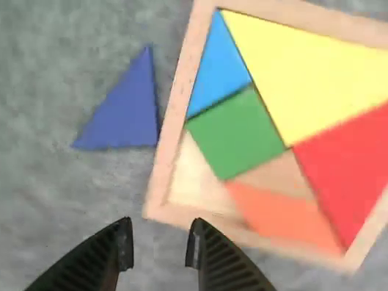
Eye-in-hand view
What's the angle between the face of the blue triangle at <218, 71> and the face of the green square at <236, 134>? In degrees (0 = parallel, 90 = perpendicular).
2 deg.
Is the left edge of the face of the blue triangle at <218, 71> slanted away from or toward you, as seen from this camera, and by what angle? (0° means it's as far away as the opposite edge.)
0 deg.
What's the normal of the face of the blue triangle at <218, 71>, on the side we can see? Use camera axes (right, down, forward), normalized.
(-0.07, 0.33, -0.94)
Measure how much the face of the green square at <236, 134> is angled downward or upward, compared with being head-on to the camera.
Down by 19 deg.
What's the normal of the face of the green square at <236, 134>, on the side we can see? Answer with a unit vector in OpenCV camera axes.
(-0.03, 0.35, -0.94)
